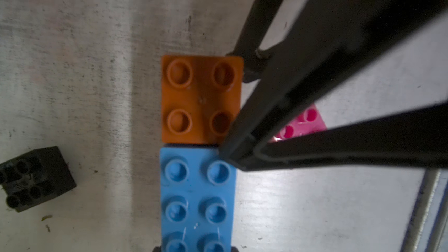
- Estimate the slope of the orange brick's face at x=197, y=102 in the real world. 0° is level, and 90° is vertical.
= 3°
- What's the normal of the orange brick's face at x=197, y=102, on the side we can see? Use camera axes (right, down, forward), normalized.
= x=0.11, y=0.01, z=-0.99
